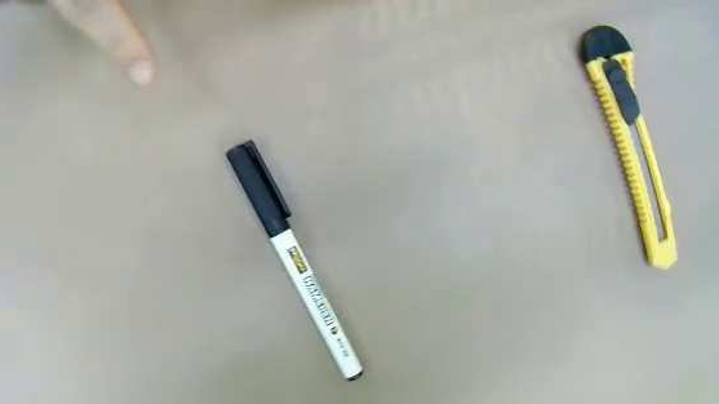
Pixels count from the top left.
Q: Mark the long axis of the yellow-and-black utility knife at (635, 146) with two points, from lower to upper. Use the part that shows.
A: (663, 269) and (592, 28)
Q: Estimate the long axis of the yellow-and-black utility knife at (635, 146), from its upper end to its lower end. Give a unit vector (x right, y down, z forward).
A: x=0.36, y=0.93, z=0.04
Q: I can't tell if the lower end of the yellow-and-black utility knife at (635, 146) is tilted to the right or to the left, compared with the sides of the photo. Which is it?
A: Right
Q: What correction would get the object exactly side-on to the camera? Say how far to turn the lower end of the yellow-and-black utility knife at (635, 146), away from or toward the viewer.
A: Turn it 6 degrees toward the viewer
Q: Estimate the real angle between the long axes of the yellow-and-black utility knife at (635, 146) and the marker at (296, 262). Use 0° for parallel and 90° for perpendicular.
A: 5 degrees
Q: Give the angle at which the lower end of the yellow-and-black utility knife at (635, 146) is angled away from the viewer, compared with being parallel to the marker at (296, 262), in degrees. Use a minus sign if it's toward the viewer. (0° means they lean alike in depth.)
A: -2
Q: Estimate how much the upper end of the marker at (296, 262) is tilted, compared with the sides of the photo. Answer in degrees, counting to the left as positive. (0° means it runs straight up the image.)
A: 27
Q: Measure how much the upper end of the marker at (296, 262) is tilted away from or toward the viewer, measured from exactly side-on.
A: 6 degrees toward
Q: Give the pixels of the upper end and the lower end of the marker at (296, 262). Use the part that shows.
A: (236, 145) and (355, 379)
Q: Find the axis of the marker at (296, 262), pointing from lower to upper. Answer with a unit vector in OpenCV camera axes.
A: x=-0.43, y=-0.90, z=-0.04
